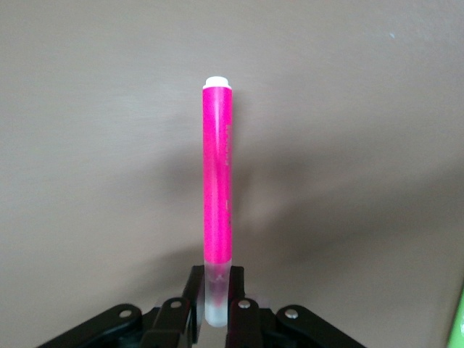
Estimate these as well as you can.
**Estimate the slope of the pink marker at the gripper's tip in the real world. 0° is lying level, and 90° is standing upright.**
1°.

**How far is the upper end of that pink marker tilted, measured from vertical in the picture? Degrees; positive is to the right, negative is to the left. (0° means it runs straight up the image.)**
0

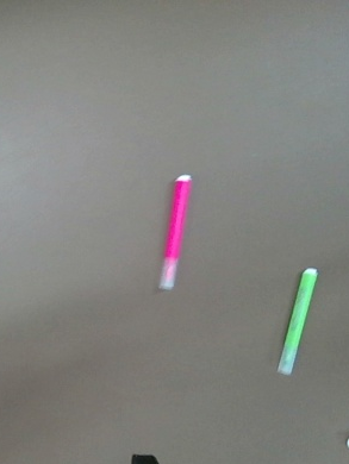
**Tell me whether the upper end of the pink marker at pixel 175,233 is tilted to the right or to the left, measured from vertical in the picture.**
To the right.

